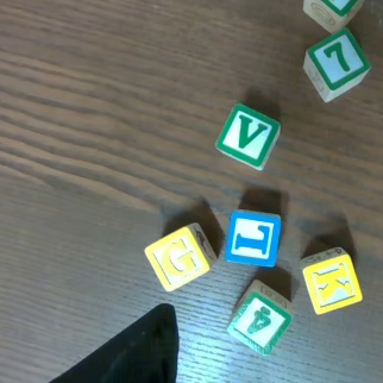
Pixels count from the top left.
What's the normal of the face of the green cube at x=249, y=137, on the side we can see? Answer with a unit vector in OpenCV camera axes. x=-0.22, y=-0.01, z=-0.98
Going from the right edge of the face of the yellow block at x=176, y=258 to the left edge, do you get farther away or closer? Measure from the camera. farther away
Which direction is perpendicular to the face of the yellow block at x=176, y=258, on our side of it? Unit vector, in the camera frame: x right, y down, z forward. x=-0.21, y=0.01, z=-0.98
